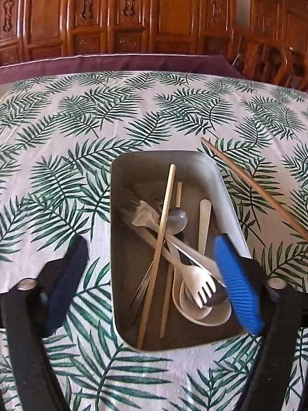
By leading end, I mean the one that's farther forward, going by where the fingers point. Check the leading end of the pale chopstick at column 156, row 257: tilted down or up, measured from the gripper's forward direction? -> up
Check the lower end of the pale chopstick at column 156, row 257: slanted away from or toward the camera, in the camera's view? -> toward the camera
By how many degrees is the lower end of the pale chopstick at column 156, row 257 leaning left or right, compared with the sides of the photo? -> left by 11°
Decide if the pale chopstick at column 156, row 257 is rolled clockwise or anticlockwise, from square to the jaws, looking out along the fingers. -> clockwise
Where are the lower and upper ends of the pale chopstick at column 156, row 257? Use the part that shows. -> column 138, row 348 and column 173, row 164
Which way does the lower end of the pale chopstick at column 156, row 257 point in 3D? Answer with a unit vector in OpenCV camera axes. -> [-0.18, 0.92, -0.34]
